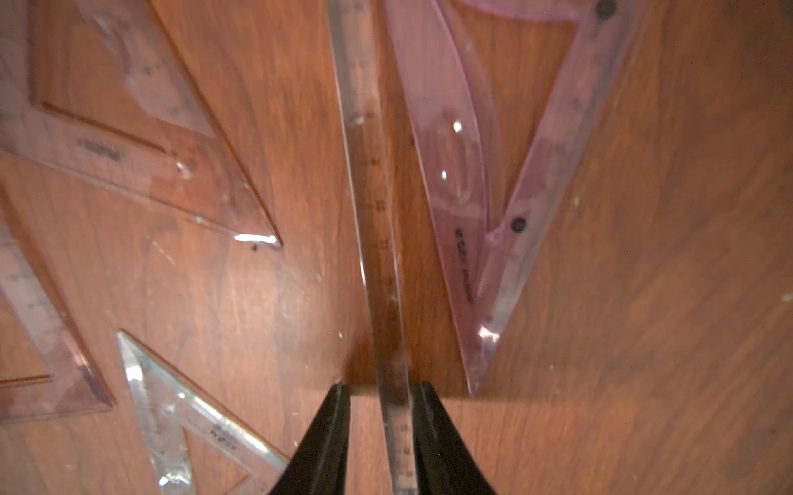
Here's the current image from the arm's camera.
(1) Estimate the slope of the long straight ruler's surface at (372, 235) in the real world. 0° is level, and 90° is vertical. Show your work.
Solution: Normal (right, down, forward): x=-0.01, y=0.32, z=-0.95
Up: x=0.00, y=0.32, z=-0.95
Result: 0°
